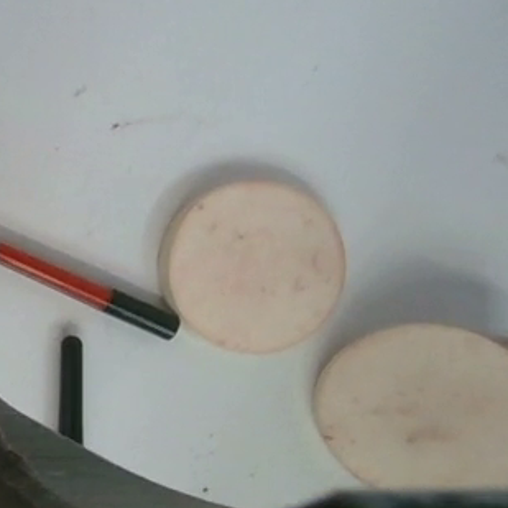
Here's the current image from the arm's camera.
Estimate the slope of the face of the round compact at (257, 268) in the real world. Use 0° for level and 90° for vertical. 1°
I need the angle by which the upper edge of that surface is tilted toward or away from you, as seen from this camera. 1° toward
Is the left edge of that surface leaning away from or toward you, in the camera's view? toward
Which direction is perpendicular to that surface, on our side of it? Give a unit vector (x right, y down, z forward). x=0.52, y=0.00, z=-0.86
